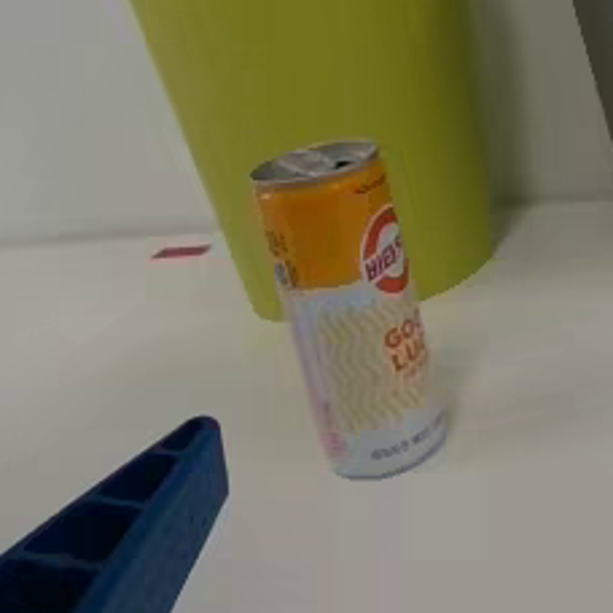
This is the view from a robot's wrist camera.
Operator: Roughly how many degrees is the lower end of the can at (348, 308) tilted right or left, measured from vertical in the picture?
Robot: right by 13°
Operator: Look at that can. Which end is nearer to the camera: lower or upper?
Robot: the upper end
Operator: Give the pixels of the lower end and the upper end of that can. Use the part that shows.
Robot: (388, 473) and (310, 147)
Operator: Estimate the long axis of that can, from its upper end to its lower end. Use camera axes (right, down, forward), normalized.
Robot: (0.24, 0.91, 0.34)
